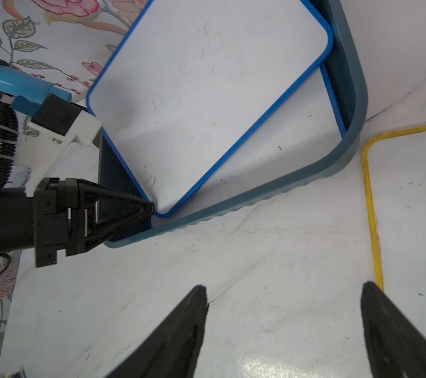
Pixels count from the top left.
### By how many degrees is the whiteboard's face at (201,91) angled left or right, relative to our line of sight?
Left by 42°.

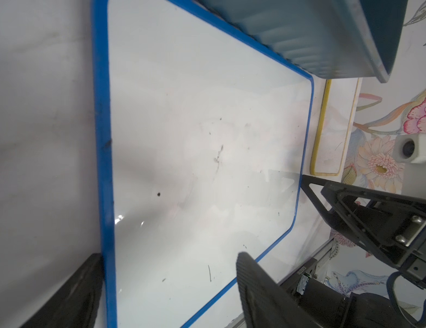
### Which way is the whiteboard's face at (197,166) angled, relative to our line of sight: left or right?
Right.

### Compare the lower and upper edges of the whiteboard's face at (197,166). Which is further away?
Lower.

